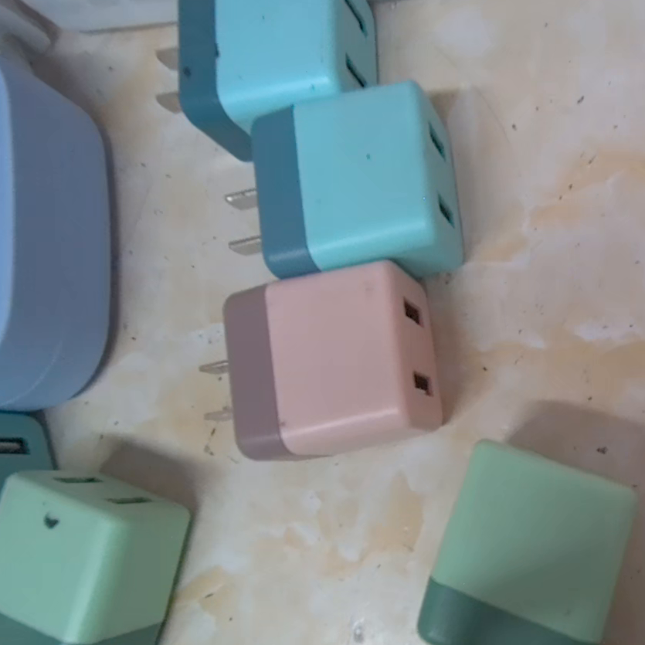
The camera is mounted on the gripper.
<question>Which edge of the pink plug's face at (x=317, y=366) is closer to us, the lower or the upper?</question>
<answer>lower</answer>
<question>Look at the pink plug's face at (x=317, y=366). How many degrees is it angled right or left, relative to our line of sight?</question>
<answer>31° left</answer>
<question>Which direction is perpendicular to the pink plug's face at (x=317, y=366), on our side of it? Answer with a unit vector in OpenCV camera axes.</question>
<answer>[-0.50, -0.23, -0.84]</answer>
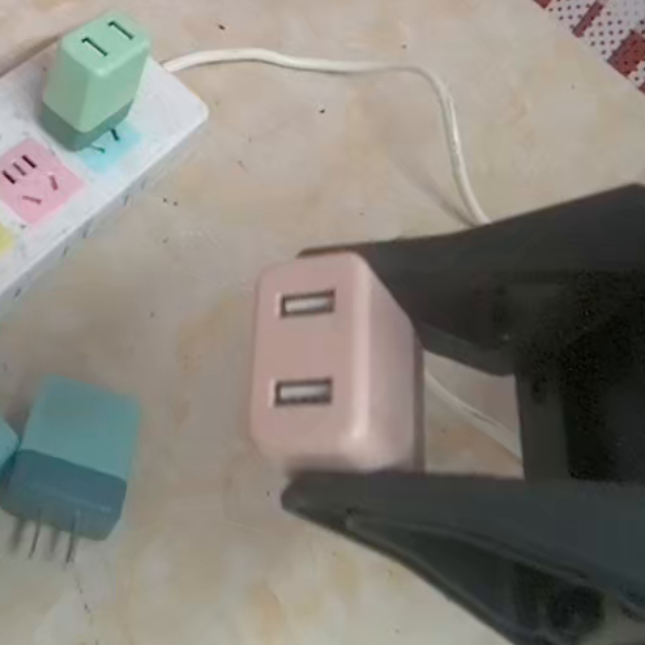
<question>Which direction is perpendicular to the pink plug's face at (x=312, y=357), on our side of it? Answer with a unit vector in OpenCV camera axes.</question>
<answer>[-0.37, -0.38, -0.85]</answer>
